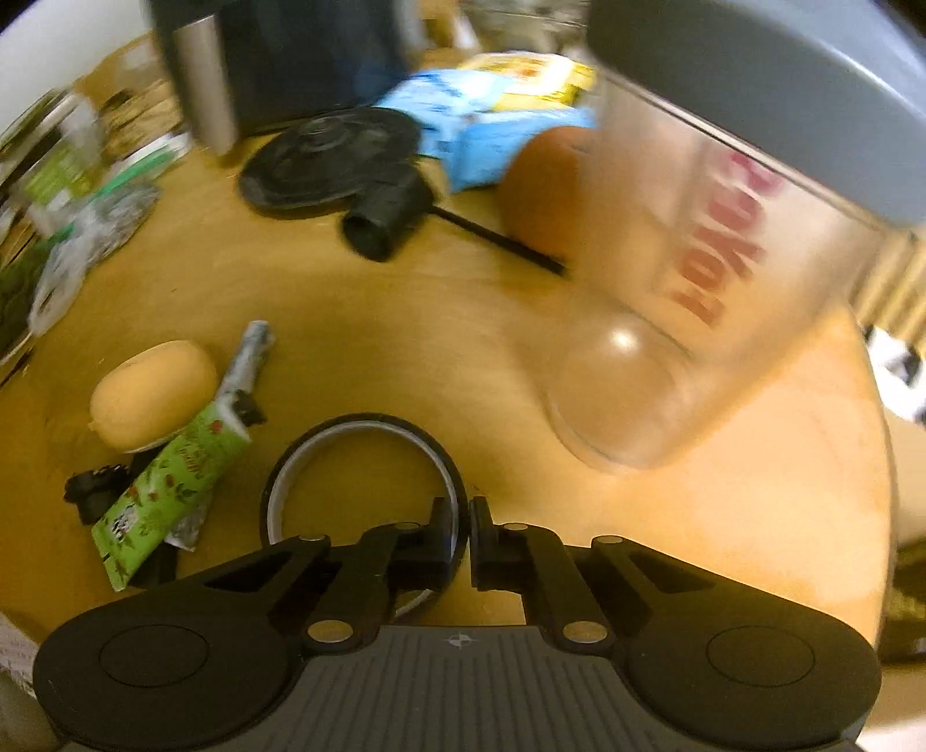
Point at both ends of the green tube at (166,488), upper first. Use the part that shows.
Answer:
(244,408) and (95,572)
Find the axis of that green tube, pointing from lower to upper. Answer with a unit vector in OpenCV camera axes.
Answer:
(0.73, -0.65, 0.21)
